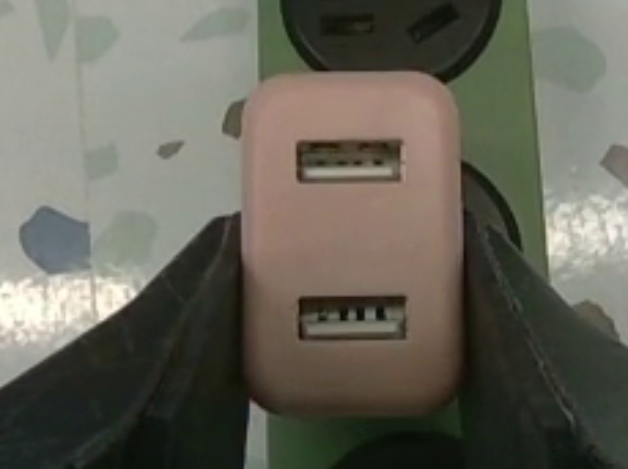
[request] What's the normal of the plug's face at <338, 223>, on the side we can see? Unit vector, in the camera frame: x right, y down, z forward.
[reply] [-0.08, -0.08, -0.99]
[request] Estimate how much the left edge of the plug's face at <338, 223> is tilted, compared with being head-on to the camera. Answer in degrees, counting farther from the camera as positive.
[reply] 3
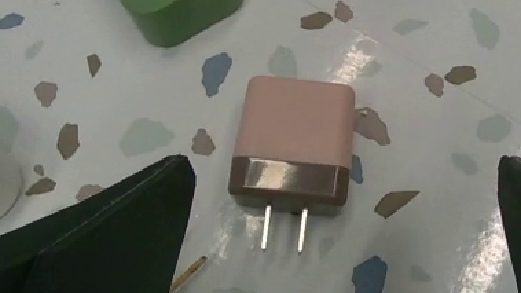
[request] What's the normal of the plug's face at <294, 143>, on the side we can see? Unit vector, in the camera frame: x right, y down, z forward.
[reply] [-0.10, -0.32, -0.94]
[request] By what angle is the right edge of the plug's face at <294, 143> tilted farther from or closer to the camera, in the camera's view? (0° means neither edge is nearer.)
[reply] 3° closer
